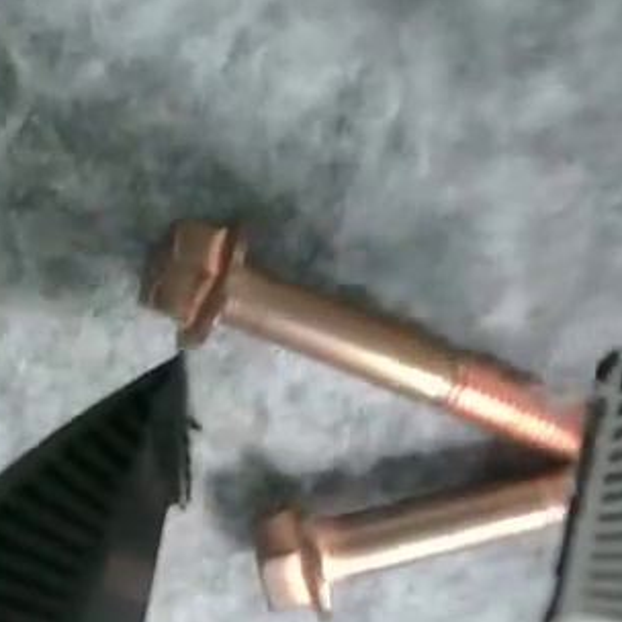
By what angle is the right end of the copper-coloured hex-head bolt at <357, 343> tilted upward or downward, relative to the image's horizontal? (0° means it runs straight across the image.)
down by 21 degrees
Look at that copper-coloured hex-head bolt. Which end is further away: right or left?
right
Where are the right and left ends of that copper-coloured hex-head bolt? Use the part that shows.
<585, 433> and <149, 261>
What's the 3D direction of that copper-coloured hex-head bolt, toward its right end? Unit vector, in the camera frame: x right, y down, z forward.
[0.89, 0.35, 0.31]
